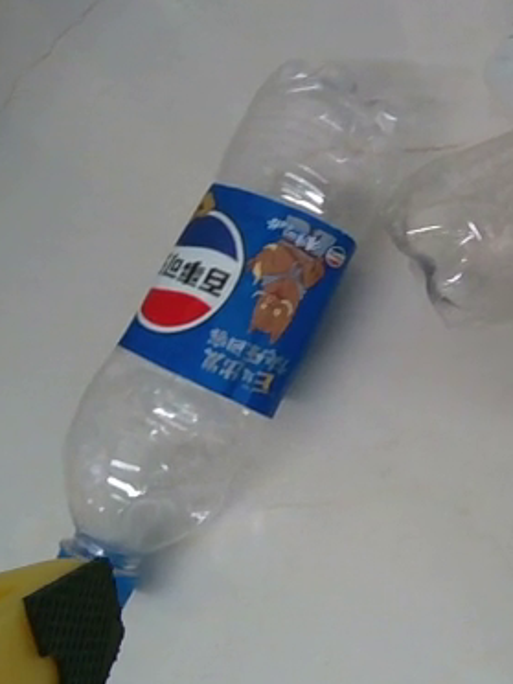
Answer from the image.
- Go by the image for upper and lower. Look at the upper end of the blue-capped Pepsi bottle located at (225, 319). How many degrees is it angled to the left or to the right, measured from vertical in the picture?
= 27 deg to the right.
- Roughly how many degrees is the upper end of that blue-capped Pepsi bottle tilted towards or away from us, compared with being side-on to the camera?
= 3 deg away from us.
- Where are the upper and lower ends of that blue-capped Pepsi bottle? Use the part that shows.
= (352, 73) and (89, 586)
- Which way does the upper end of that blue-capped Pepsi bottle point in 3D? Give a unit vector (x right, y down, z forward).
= x=0.44, y=-0.90, z=0.04
